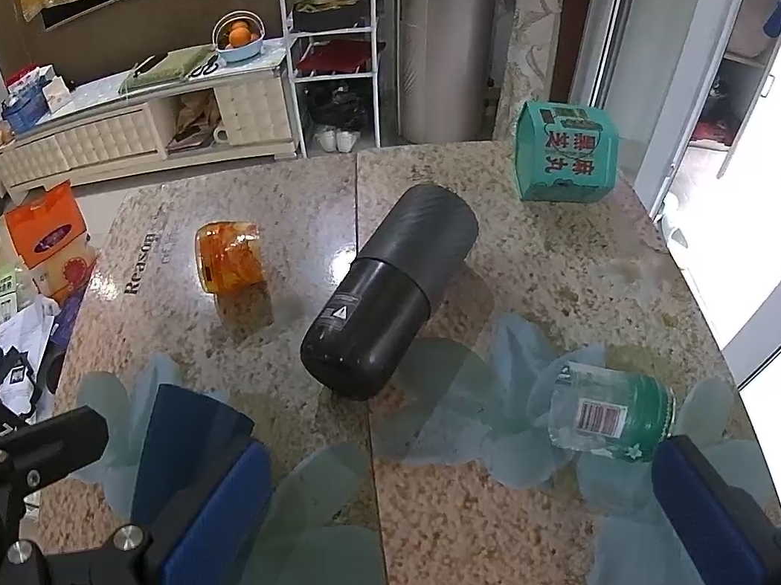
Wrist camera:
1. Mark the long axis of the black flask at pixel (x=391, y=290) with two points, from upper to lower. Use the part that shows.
(x=455, y=194) and (x=328, y=387)
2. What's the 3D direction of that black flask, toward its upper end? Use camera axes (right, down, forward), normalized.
x=0.49, y=-0.75, z=0.45
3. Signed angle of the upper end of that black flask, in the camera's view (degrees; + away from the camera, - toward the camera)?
29
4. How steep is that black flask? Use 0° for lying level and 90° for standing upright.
4 degrees.
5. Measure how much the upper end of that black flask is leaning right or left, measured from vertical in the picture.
33 degrees right.
